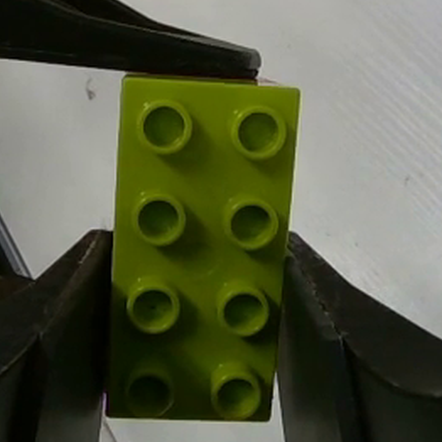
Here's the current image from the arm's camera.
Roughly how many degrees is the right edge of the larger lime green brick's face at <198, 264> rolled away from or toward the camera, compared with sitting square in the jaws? 2 deg away
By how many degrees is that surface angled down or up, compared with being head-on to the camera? 17 deg down
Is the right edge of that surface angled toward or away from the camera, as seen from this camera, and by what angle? 2 deg away
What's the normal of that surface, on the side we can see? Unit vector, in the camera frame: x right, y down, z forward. [0.06, 0.22, -0.97]
